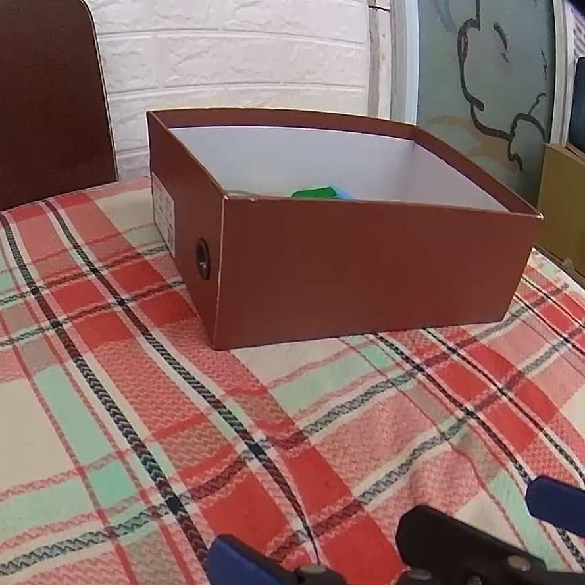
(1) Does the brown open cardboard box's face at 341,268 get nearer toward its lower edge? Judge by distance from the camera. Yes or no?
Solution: No
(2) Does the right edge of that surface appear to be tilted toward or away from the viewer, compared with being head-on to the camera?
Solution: Away from the viewer
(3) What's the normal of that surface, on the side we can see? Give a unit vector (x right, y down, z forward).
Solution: [0.37, 0.61, -0.70]
